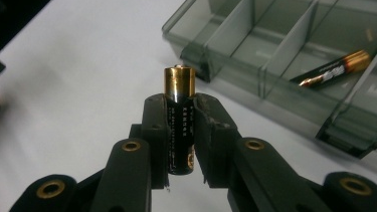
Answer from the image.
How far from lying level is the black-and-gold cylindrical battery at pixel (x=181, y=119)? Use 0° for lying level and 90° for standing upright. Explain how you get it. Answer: Ends: upper (x=180, y=65); lower (x=182, y=174)
Axis, lower to upper (right, down, forward): [-0.02, -0.99, -0.13]
Up: [-0.27, -0.45, -0.85]
Result: 34°
